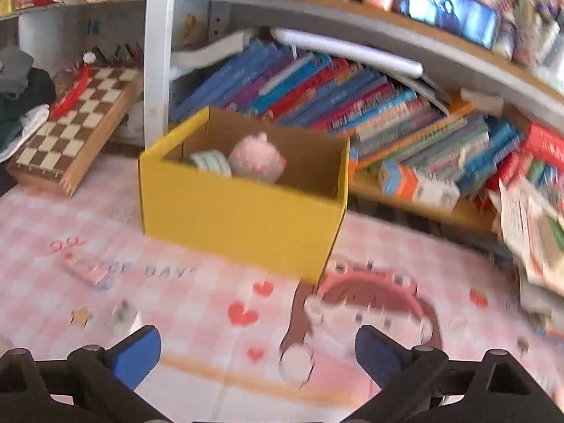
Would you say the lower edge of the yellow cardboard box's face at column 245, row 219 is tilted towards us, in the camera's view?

No.

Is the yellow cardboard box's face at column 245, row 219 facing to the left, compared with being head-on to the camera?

Yes.

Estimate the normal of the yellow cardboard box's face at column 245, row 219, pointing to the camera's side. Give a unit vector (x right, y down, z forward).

(-0.20, 0.55, -0.81)

